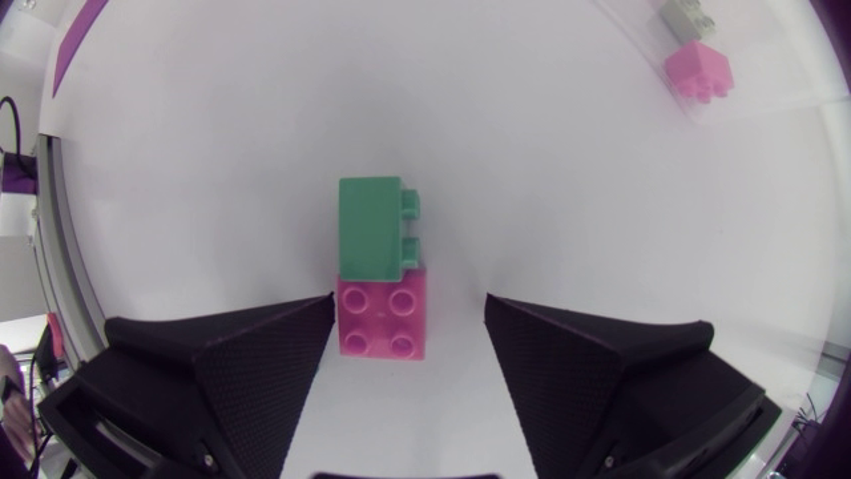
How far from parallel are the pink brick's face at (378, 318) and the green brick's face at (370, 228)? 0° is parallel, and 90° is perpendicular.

3°

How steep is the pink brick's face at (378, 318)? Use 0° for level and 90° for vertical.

4°

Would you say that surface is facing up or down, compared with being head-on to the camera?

down

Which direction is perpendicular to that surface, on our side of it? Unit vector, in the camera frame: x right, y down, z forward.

(0.02, 0.10, -0.99)

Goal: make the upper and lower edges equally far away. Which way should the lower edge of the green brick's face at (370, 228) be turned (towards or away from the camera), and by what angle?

turn it 1° towards the camera

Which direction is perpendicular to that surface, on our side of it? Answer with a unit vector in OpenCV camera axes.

(-0.01, 0.05, -1.00)

